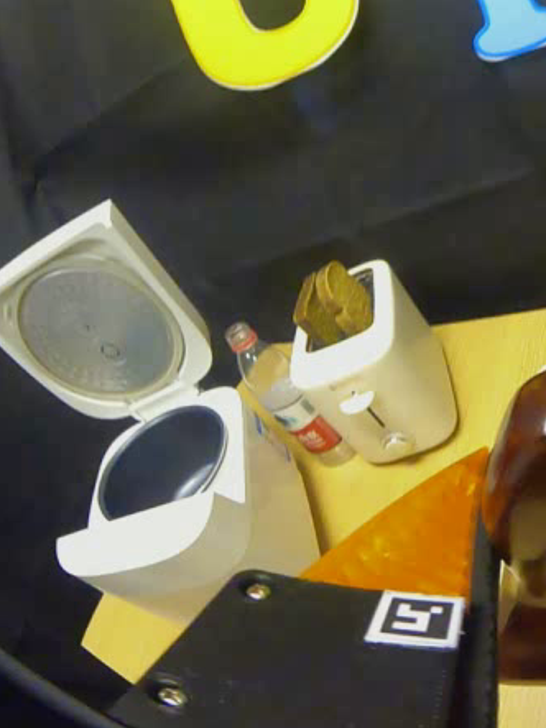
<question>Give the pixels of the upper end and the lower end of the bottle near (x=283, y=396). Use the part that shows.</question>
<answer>(x=232, y=324) and (x=340, y=465)</answer>
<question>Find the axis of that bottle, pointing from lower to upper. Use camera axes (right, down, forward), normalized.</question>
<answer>x=-0.48, y=-0.78, z=-0.40</answer>
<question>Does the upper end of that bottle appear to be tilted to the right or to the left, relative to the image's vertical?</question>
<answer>to the left</answer>
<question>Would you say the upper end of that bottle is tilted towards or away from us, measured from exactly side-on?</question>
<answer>towards us</answer>
